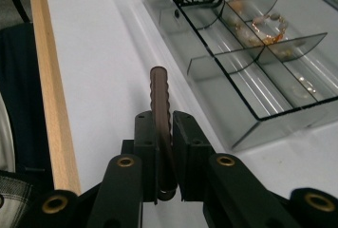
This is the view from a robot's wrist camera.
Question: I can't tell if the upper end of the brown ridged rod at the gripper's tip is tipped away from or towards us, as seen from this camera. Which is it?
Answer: away from us

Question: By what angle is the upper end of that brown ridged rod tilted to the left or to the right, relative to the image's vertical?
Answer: to the left by 6°

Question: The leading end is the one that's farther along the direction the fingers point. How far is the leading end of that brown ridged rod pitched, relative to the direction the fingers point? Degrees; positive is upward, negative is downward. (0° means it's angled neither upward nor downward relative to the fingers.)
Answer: 38

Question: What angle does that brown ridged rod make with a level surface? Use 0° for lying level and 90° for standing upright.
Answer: 3°

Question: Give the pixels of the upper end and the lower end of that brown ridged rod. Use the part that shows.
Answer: 156,66 and 170,199

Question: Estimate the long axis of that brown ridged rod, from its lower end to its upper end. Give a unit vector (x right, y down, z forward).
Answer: [-0.11, -0.83, 0.55]

